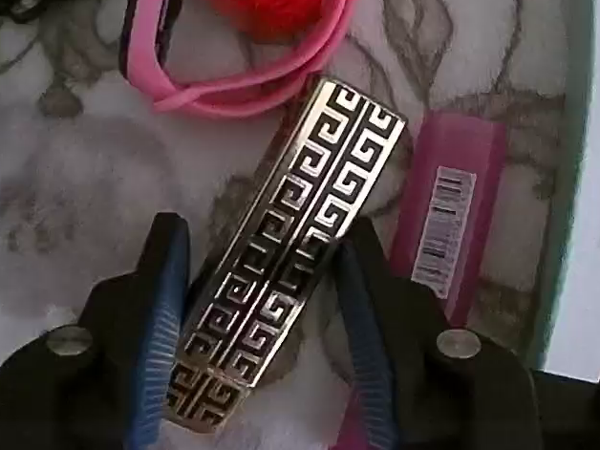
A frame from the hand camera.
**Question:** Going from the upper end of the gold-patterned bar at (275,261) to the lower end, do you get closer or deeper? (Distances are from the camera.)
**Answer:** deeper

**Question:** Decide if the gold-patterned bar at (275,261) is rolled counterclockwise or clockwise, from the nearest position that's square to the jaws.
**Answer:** CW

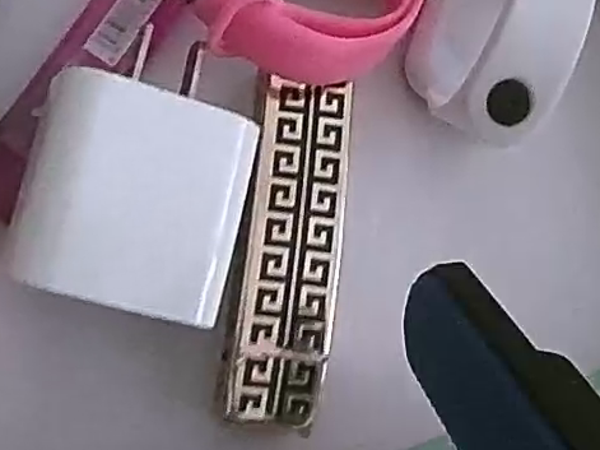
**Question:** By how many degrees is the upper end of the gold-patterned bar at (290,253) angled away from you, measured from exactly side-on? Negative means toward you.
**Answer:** 8

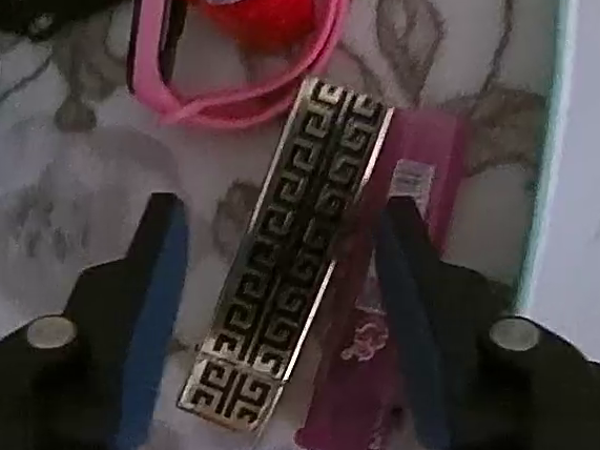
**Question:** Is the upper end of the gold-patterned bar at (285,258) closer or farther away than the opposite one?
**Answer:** closer

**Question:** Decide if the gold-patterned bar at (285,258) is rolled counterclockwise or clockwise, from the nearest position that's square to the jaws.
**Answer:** CW

